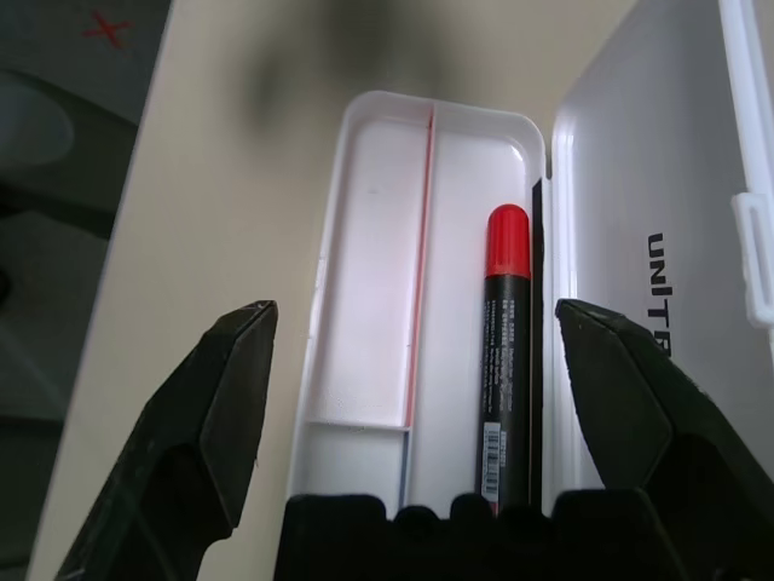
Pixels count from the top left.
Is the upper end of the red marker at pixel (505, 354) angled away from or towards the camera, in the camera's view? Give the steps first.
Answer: Ends: upper (508, 205); lower (502, 513)
Axis, lower to upper (right, down, forward): (0.09, -0.95, 0.30)
Result: away
